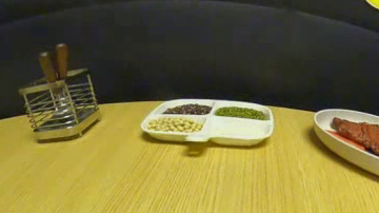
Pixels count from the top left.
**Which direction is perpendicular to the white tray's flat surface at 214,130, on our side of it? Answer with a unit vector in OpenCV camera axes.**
[-0.05, -0.95, -0.29]

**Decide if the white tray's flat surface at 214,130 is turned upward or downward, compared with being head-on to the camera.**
Up

